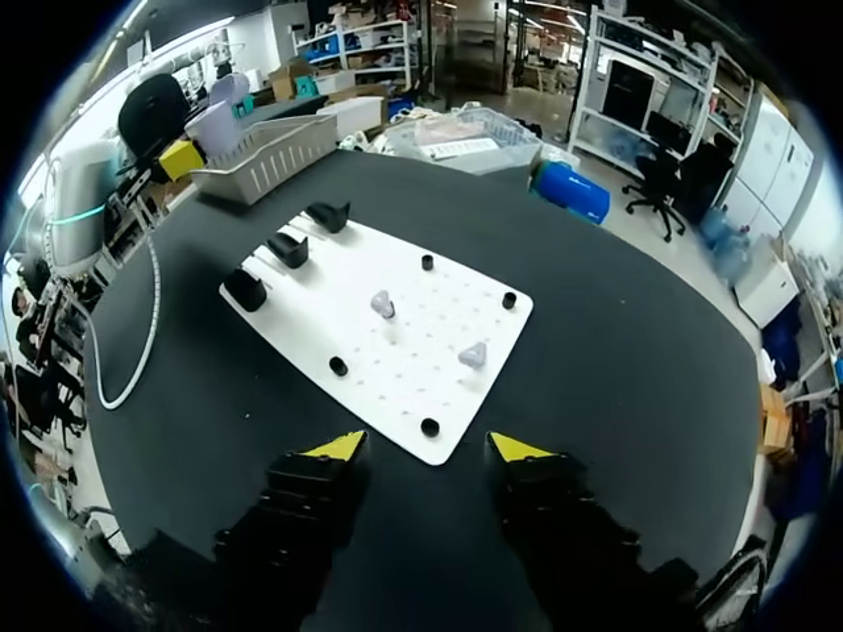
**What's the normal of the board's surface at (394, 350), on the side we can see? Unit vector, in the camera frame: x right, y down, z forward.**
(-0.05, -0.55, -0.83)

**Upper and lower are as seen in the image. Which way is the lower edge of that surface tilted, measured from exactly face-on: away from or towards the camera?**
Towards the camera.

